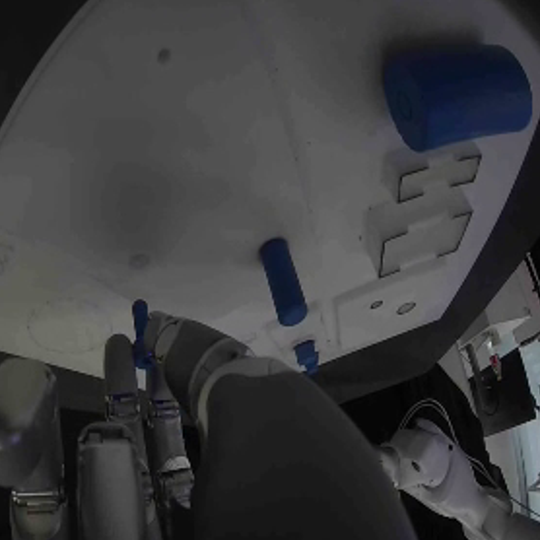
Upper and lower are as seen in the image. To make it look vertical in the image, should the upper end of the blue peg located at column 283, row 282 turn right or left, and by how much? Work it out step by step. Ends: upper column 270, row 239; lower column 295, row 324
Result: Turn it right by 17 degrees.
